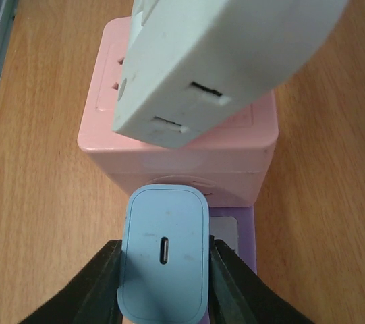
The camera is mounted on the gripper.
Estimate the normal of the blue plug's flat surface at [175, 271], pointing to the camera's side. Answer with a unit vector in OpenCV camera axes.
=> x=-0.09, y=-0.35, z=-0.93
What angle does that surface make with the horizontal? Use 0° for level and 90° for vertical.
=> 4°
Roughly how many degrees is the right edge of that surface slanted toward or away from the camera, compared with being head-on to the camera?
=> Toward by 7°
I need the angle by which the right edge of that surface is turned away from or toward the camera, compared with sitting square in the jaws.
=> Toward by 8°
